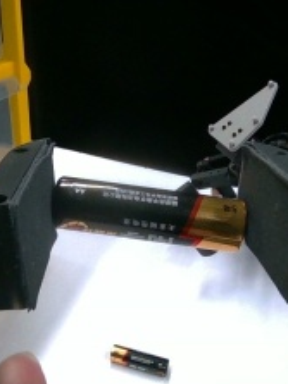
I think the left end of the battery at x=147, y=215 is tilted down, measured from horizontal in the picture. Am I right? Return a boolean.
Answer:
False
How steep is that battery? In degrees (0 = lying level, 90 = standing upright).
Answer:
1°.
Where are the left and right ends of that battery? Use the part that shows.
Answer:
x=53, y=201 and x=244, y=229
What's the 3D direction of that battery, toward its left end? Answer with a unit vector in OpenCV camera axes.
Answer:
(-0.99, -0.15, 0.01)
